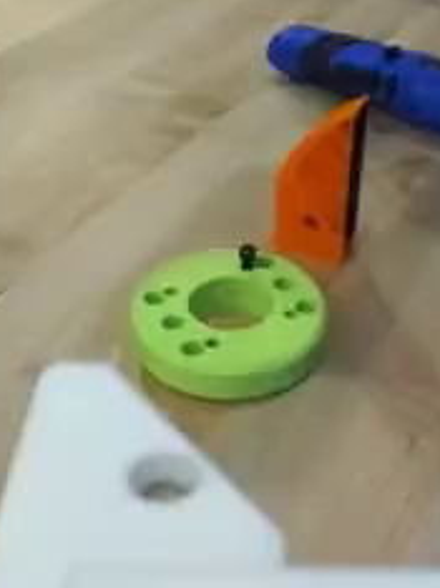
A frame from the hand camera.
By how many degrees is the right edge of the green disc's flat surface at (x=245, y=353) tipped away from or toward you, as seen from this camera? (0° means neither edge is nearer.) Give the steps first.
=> Normal (right, down, forward): x=0.00, y=-0.76, z=-0.64
Result: 1° away from me
